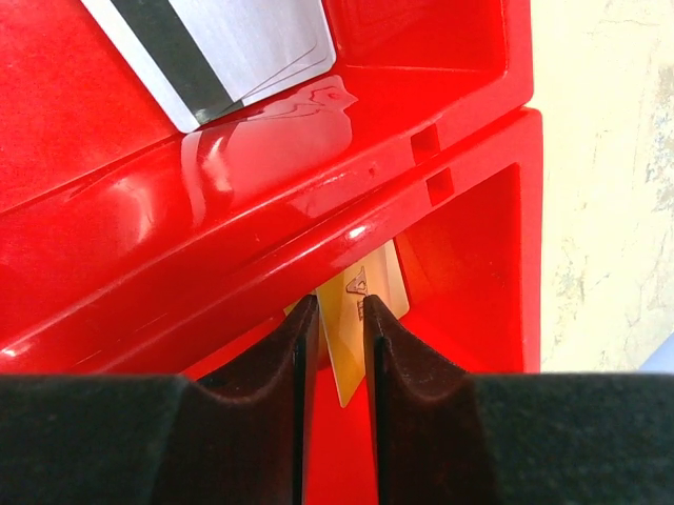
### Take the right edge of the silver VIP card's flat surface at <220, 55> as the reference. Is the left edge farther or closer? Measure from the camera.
closer

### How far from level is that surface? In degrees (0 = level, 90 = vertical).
1 degree

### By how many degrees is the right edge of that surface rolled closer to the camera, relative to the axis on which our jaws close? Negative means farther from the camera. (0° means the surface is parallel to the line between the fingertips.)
-32

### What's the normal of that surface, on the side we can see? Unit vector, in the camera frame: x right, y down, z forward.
(0.51, 0.35, -0.78)

